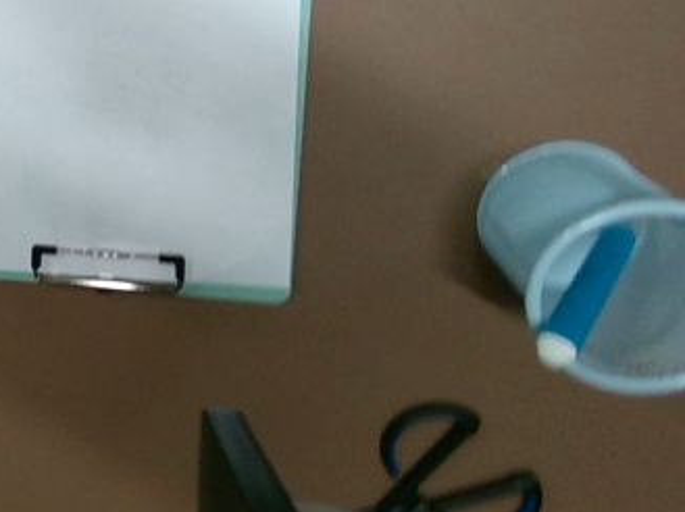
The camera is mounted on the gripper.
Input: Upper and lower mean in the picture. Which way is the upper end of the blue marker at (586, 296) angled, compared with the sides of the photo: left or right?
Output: right
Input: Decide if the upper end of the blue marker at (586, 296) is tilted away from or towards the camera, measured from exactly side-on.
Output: away from the camera
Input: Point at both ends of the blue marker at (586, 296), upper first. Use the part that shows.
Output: (625, 226) and (547, 365)
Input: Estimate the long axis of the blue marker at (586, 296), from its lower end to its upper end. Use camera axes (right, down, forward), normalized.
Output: (0.47, -0.55, 0.69)
